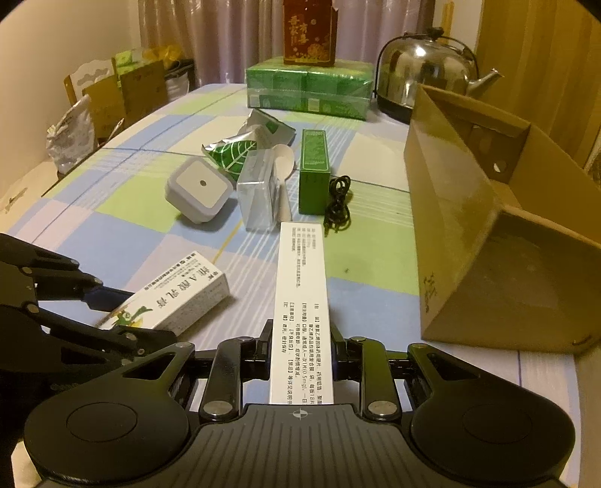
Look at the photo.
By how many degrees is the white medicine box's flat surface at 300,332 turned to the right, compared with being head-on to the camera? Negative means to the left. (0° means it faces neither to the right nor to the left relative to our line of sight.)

2

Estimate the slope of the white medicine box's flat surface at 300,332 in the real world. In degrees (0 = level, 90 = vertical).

3°.

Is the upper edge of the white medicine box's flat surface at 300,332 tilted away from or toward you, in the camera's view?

Away.

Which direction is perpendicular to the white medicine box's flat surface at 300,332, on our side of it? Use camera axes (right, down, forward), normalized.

x=0.03, y=-0.74, z=-0.67

